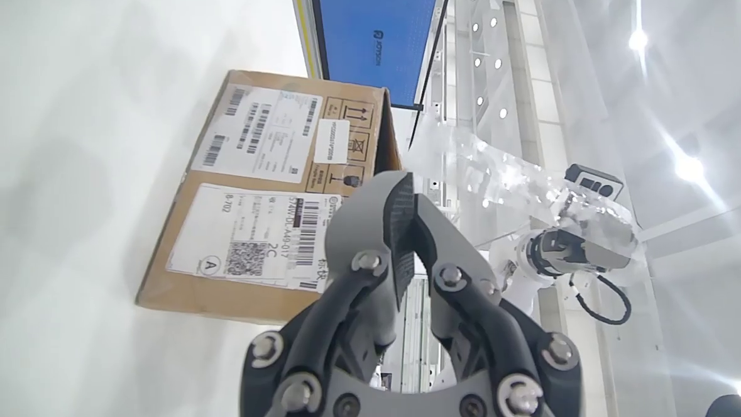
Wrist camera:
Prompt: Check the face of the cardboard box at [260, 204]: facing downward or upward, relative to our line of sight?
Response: Up

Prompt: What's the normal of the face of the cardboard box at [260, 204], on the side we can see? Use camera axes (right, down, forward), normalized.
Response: x=0.00, y=-0.36, z=-0.93

